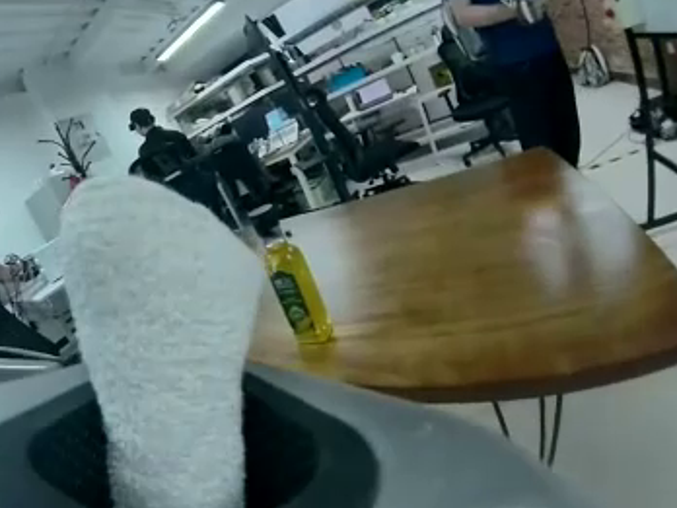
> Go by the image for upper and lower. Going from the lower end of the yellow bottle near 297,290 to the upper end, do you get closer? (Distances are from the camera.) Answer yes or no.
Yes
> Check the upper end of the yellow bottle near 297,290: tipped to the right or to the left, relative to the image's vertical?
Left
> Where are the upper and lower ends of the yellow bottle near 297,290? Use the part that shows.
275,238 and 318,345
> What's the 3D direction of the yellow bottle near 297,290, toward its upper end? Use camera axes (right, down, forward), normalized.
x=-0.30, y=-0.86, z=-0.41
